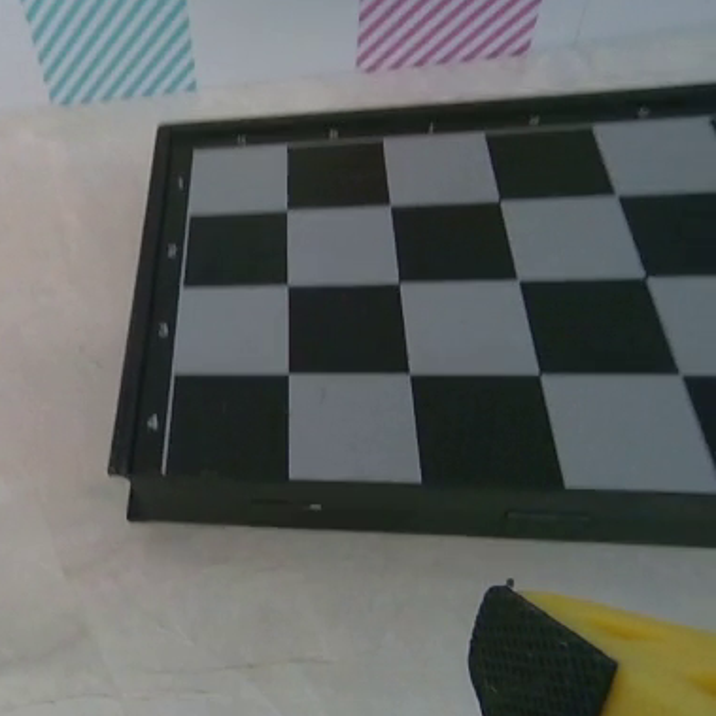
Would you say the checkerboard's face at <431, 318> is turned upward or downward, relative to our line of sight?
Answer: Upward.
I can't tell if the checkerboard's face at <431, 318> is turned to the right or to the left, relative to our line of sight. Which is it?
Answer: To the right.
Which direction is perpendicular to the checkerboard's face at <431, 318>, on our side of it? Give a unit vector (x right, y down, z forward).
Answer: x=0.07, y=-0.57, z=-0.82
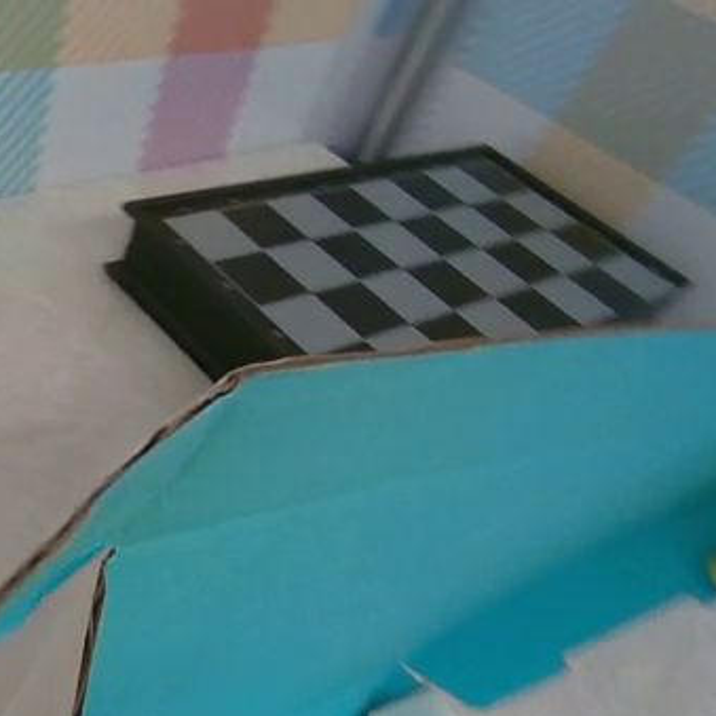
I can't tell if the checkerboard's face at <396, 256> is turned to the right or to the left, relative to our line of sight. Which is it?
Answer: To the right.
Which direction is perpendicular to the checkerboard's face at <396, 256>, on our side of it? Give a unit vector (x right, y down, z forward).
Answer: x=0.43, y=-0.74, z=-0.52
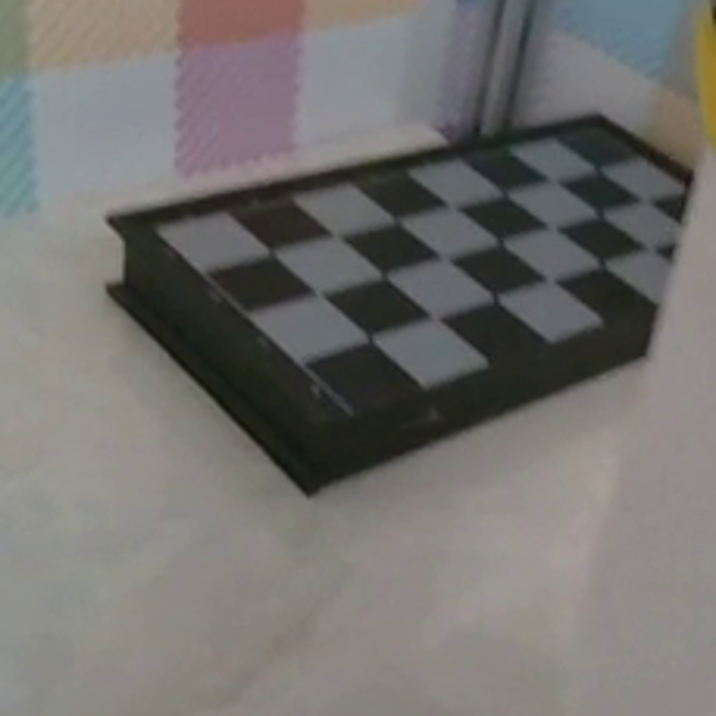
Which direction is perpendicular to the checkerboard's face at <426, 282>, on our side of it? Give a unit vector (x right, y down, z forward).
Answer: x=0.13, y=-0.80, z=-0.58
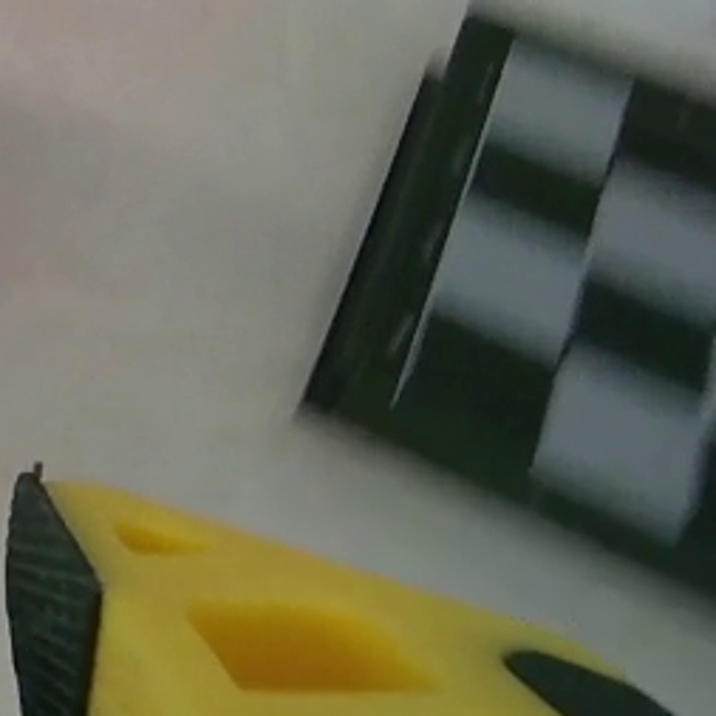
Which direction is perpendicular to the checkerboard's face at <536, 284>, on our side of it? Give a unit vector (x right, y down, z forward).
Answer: x=0.35, y=-0.42, z=-0.84
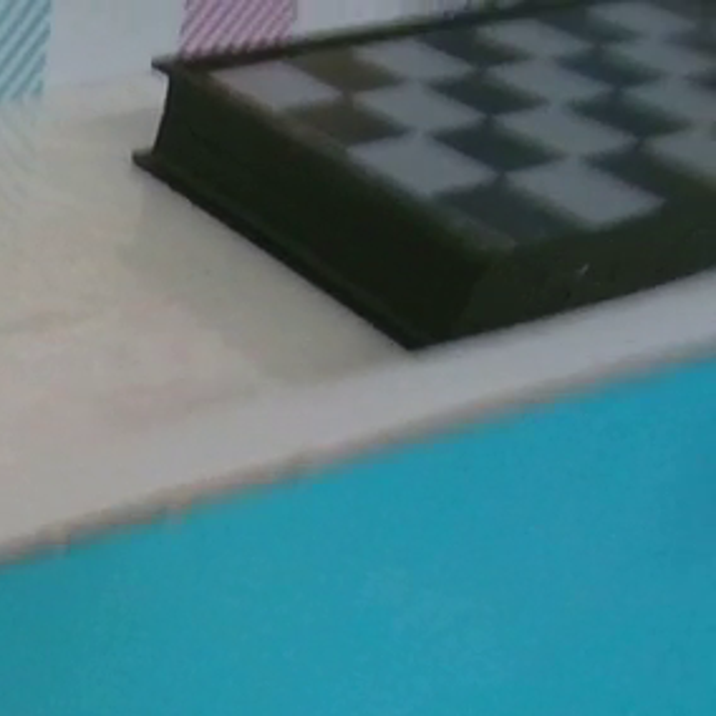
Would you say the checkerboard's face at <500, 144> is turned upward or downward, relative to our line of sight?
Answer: Upward.
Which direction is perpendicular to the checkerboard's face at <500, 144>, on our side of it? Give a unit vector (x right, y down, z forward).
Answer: x=0.31, y=-0.81, z=-0.49
